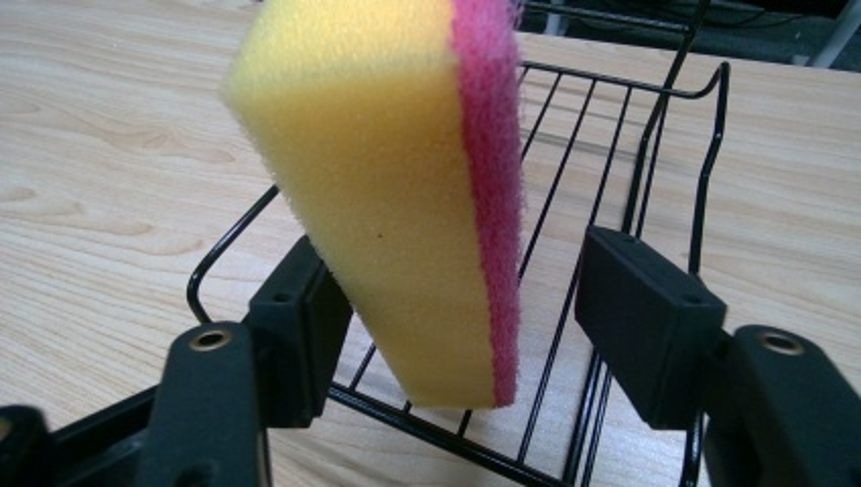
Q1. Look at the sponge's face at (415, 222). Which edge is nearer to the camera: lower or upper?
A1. the upper edge

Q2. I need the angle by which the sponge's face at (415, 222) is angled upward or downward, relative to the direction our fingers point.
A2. 35° downward

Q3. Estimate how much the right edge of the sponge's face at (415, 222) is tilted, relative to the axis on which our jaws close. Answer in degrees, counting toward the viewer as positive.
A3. 3

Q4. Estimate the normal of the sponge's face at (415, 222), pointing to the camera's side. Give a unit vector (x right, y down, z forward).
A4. (-0.04, 0.79, -0.61)

